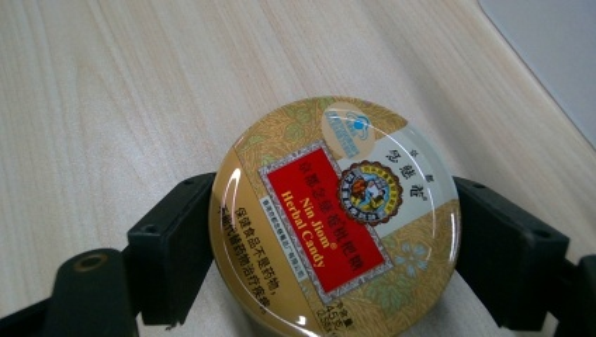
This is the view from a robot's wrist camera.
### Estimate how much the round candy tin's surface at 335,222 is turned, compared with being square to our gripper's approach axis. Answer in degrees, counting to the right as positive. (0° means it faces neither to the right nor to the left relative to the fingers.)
-2

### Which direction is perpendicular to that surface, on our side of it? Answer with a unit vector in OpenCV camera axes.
[-0.02, -0.26, -0.97]

